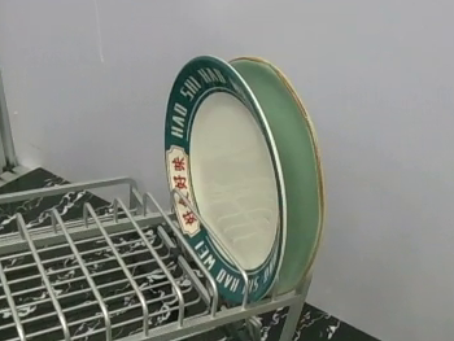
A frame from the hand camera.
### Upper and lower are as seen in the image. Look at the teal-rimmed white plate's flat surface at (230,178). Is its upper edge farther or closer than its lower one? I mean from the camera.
closer

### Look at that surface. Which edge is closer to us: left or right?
right

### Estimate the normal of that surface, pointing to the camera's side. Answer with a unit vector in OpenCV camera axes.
(-0.85, 0.19, -0.49)

